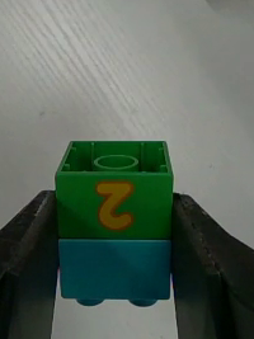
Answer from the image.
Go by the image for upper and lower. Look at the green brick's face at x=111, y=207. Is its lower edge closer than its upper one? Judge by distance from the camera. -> No.
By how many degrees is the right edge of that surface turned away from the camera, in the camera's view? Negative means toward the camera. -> -3
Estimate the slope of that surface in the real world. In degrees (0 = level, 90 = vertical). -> 31°.
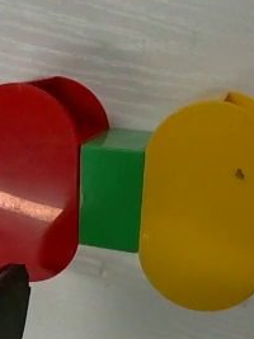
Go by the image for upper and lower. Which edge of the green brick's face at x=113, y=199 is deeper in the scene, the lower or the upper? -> Lower.
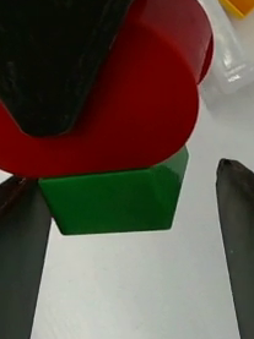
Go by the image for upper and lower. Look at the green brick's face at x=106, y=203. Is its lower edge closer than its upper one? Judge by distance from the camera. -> No.
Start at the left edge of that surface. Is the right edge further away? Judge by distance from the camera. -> No.
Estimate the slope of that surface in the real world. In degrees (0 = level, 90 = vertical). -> 55°.
